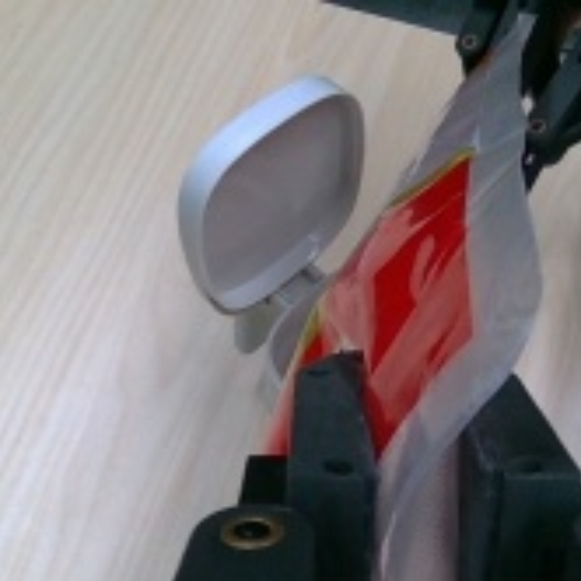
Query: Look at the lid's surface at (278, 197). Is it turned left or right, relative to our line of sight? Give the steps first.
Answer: Normal (right, down, forward): x=0.65, y=0.60, z=-0.46
Result: right
